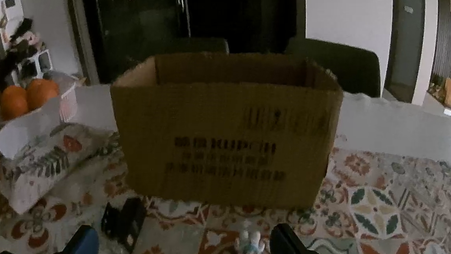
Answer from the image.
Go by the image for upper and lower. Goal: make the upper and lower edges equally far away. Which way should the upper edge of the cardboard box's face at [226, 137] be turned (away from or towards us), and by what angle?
Turn it away from us by 32°.
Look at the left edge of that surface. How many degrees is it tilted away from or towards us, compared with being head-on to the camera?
Away from us by 7°.
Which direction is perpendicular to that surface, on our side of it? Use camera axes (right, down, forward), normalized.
(-0.11, 0.49, -0.86)
